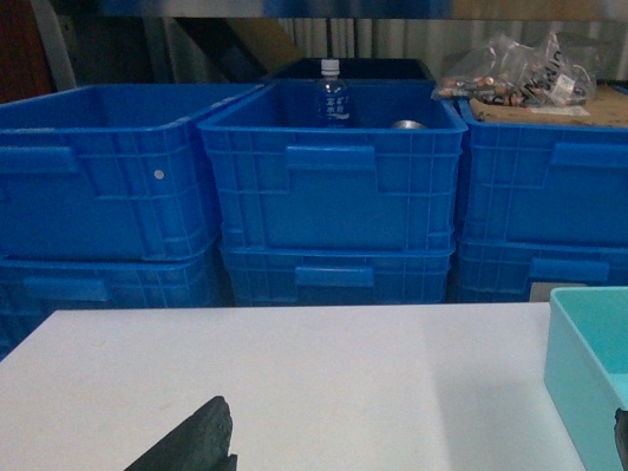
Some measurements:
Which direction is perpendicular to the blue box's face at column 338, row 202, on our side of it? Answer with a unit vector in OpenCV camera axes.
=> (-0.14, 0.43, -0.89)
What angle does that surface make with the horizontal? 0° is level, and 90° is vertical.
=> 88 degrees
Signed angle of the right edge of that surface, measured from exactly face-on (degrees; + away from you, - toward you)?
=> -6
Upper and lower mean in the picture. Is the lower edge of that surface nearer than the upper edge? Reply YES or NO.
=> NO
